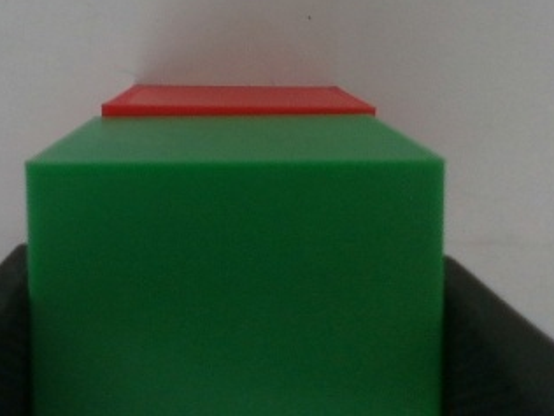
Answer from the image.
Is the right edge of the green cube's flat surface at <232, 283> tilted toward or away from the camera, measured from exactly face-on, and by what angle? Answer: away by 3°
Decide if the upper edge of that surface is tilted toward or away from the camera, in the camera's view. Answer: toward
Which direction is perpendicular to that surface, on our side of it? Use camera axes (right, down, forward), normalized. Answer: [0.11, 0.21, -0.97]
